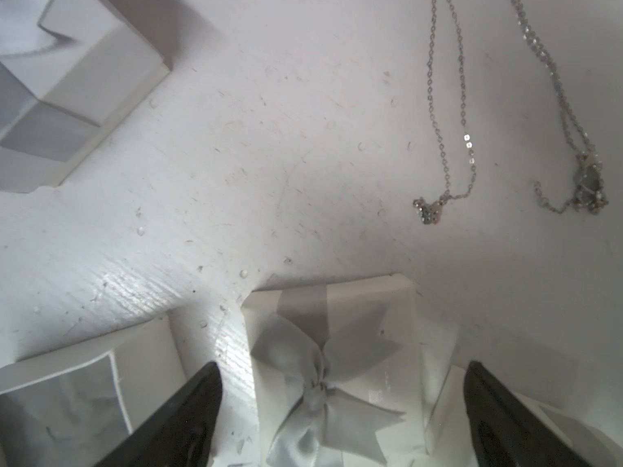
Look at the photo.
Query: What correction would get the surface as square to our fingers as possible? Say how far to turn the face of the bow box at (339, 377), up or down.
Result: Turn it down by 27 degrees.
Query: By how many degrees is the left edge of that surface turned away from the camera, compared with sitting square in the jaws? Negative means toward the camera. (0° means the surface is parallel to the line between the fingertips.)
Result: -10
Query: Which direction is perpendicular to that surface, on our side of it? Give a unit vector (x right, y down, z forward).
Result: (0.06, 0.03, -1.00)
